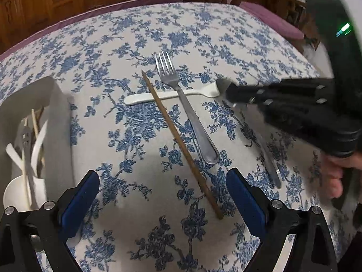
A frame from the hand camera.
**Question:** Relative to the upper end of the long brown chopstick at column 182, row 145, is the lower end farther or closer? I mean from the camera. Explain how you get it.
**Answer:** Ends: lower column 221, row 219; upper column 141, row 71
Axis, upper to lower (right, down, forward): [0.45, 0.81, -0.37]
Result: closer

